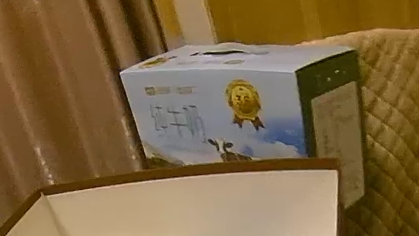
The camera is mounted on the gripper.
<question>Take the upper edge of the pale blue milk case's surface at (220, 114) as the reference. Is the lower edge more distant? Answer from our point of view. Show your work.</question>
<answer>Normal (right, down, forward): [-0.67, 0.34, -0.66]
Result: yes</answer>
